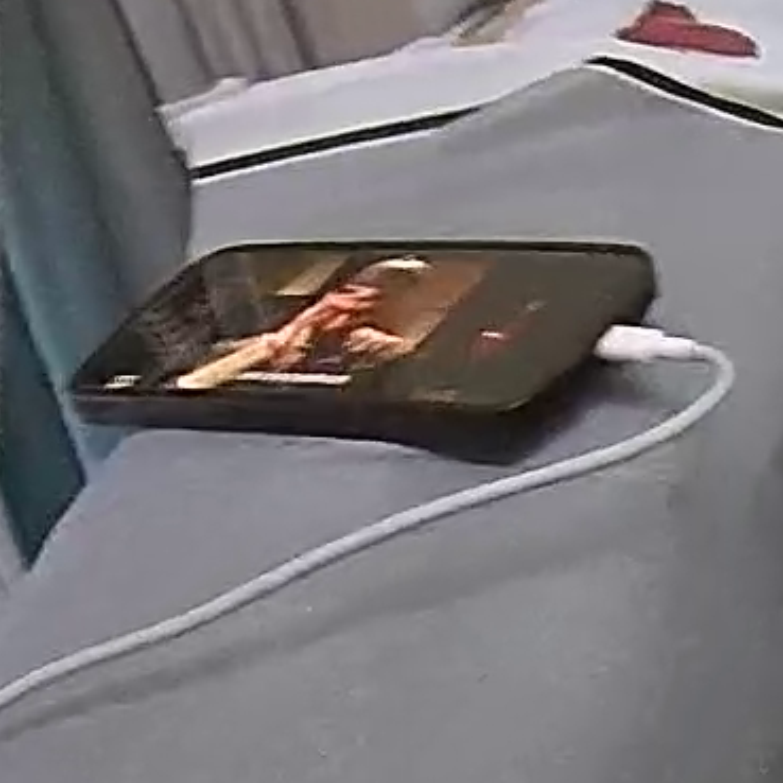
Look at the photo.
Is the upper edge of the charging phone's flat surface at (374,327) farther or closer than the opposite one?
Farther.
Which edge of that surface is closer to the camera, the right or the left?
Right.
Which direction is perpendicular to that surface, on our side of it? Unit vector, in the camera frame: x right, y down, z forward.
x=-0.32, y=-0.81, z=-0.49
